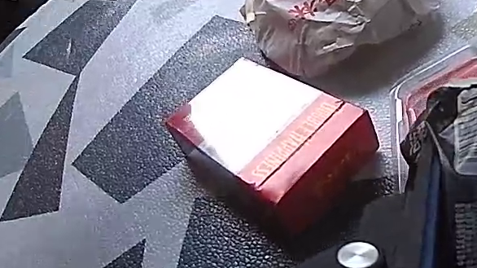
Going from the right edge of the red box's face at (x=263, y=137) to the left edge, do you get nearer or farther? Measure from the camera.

Farther.

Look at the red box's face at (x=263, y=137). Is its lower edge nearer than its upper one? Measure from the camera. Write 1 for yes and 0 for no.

1

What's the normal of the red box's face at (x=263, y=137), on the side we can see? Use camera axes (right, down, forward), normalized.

x=-0.40, y=-0.67, z=-0.63

